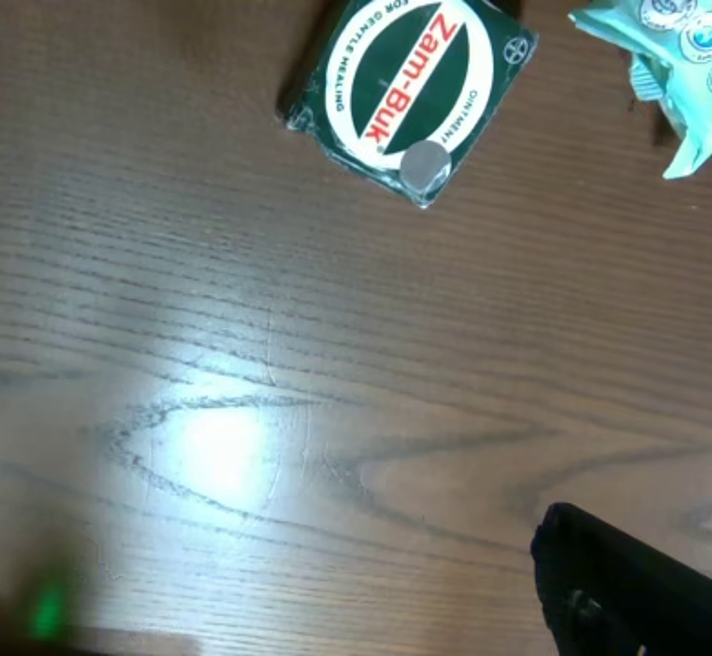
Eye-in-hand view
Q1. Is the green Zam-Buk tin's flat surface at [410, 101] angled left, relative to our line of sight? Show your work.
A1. Normal (right, down, forward): [0.16, 0.47, -0.87]
Result: No

